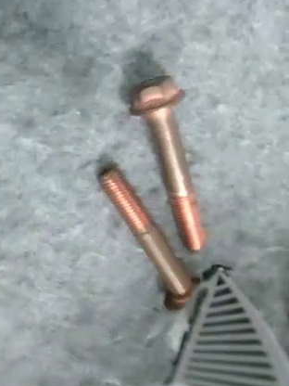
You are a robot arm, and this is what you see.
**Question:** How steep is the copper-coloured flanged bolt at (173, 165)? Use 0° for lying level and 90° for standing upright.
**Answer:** 5°

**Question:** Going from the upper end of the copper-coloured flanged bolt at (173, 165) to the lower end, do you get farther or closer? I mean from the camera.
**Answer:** farther

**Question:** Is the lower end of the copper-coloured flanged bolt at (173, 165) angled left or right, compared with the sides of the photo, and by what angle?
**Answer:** 15° right

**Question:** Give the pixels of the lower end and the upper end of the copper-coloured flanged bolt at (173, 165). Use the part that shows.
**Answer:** (197, 251) and (149, 80)

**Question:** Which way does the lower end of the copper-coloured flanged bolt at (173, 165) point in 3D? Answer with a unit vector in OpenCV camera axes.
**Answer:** [0.26, 0.87, 0.42]

